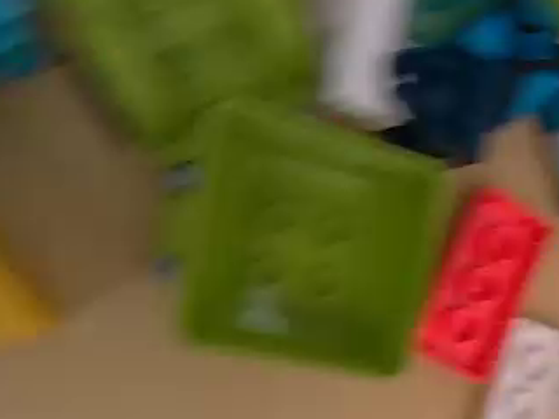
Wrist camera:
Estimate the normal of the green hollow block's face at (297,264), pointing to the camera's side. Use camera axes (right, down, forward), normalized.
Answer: (0.14, -0.09, -0.99)
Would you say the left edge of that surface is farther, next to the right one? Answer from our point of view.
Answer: No
